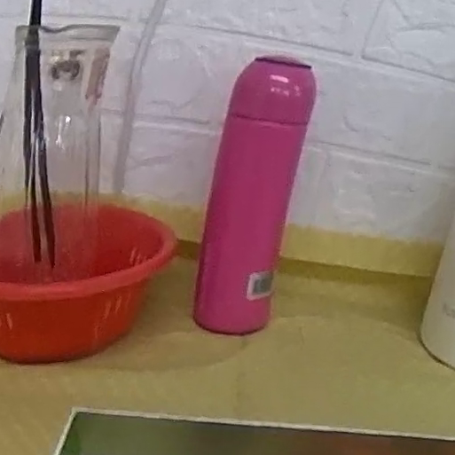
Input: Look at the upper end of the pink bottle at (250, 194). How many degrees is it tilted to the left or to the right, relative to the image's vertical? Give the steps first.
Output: Ends: upper (282, 56); lower (231, 334)
Result: To the right by 10°.
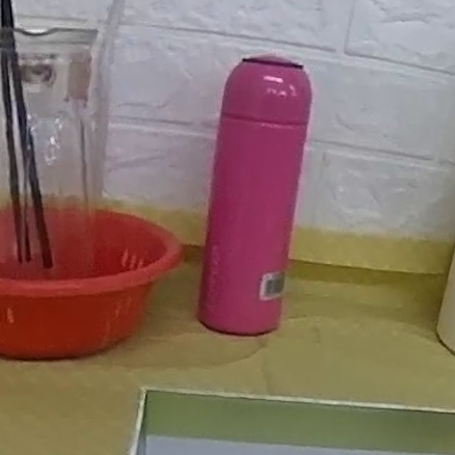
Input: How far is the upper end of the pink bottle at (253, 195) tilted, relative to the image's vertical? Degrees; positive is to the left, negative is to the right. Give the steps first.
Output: Ends: upper (272, 56); lower (237, 334)
Result: -7
